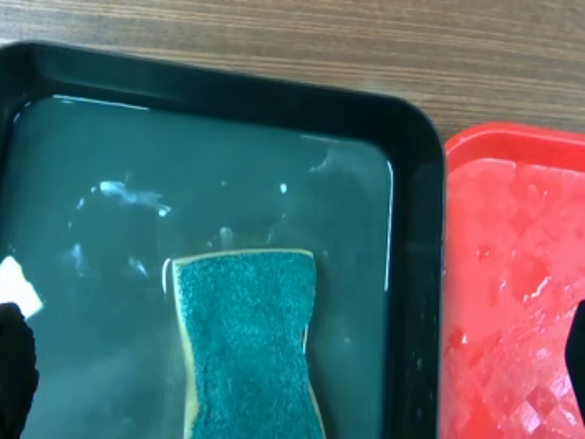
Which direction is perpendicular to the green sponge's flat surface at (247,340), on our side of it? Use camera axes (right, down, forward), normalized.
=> (0.16, -0.09, -0.98)
